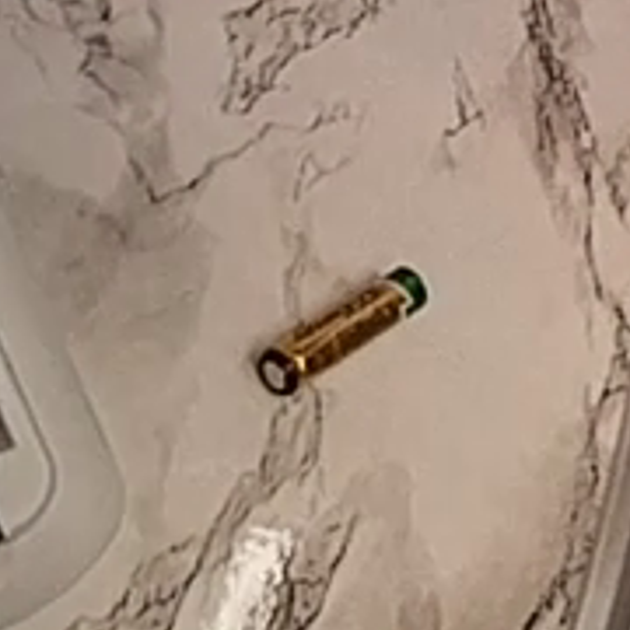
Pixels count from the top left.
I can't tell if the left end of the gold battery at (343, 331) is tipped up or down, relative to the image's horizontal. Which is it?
down

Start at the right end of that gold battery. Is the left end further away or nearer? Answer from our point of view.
nearer

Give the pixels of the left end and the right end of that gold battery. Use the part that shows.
(262, 381) and (422, 281)

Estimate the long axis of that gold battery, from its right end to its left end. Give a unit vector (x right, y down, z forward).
x=-0.71, y=0.42, z=-0.57

